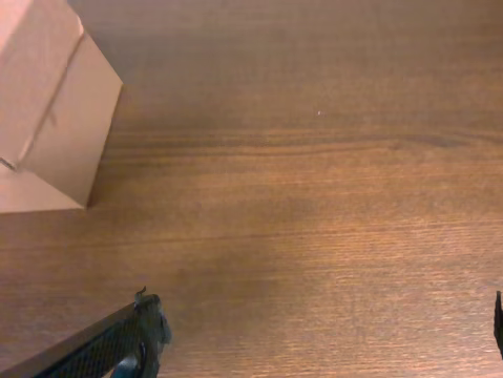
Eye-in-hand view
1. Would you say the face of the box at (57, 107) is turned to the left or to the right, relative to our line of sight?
to the right
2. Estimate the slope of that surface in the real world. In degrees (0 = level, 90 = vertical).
89 deg
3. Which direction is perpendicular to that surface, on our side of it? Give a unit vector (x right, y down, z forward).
[0.98, -0.06, -0.16]
